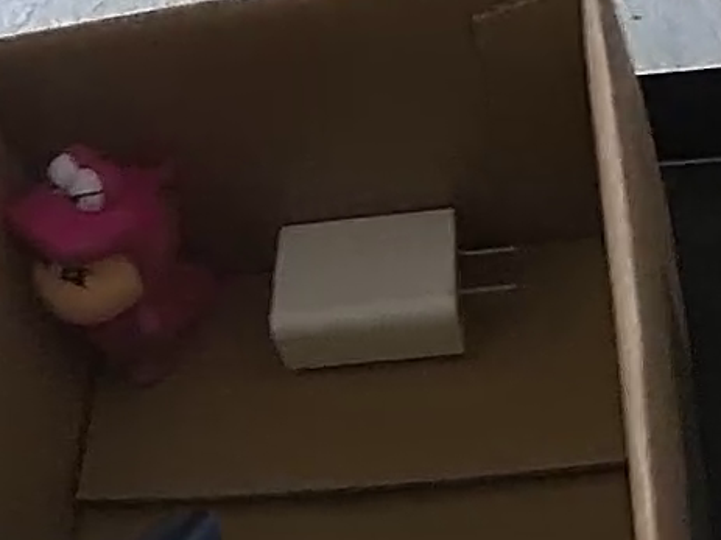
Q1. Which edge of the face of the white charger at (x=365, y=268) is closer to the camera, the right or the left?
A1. Right

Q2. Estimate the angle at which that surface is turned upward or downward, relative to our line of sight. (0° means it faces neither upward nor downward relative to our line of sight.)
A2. 36 degrees up

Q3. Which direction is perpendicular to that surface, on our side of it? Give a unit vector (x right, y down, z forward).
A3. (-0.22, -0.58, -0.79)

